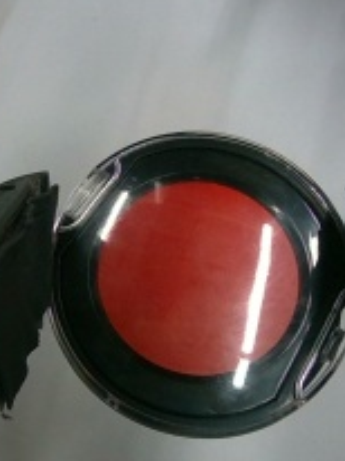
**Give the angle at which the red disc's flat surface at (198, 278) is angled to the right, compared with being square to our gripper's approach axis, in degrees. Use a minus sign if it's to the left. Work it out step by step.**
Normal (right, down, forward): [0.07, -0.38, -0.92]
Fingers: [-0.03, -0.37, 0.93]
Result: 3

